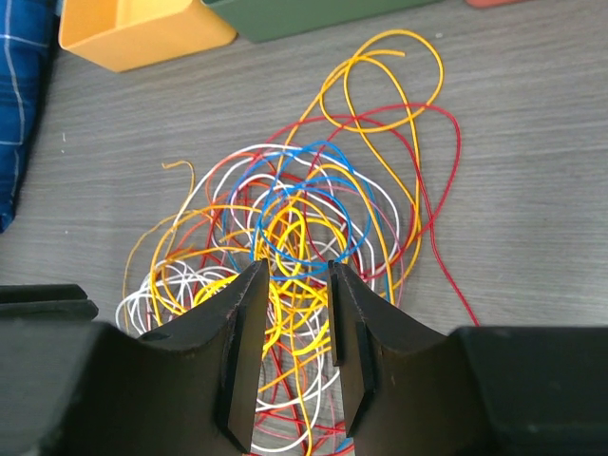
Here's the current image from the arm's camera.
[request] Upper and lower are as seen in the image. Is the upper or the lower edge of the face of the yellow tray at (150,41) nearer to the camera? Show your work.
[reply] Normal (right, down, forward): [-0.04, 1.00, -0.03]
Result: The upper edge.
